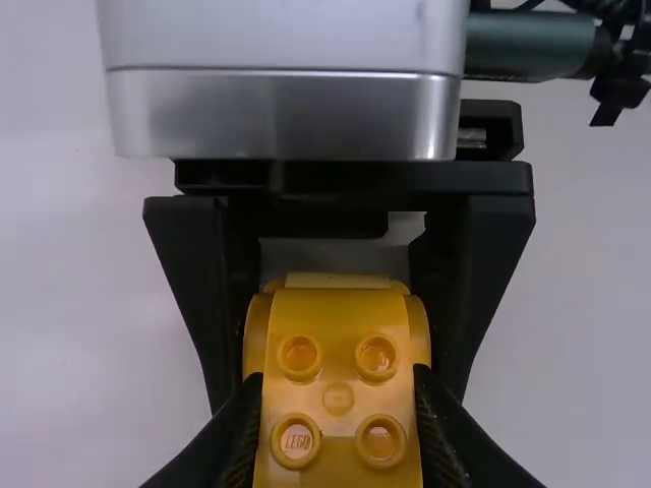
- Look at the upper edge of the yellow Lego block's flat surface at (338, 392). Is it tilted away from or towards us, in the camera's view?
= Away.
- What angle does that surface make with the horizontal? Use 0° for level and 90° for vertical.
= 2°.
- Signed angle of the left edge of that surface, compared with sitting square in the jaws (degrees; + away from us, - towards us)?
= -1
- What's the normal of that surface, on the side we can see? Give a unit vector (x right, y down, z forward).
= x=-0.01, y=-0.50, z=-0.86
